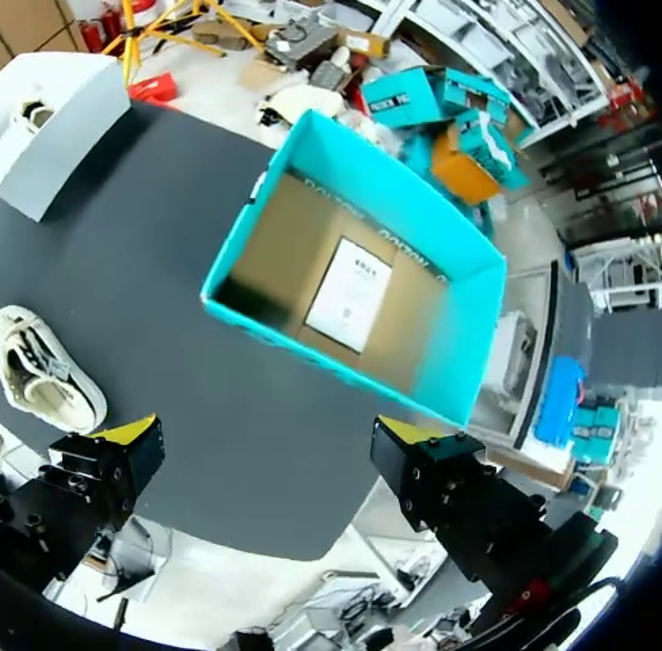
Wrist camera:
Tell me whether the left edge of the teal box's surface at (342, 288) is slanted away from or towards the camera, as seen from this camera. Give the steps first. Normal (right, down, forward): (0.40, -0.02, -0.92)
Result: Towards.
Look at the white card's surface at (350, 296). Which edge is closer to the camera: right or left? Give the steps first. Normal (right, down, forward): (0.39, -0.02, -0.92)
Result: Left.
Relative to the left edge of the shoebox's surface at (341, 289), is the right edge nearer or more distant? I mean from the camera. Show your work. Normal (right, down, forward): (0.40, -0.02, -0.92)
Result: More distant.
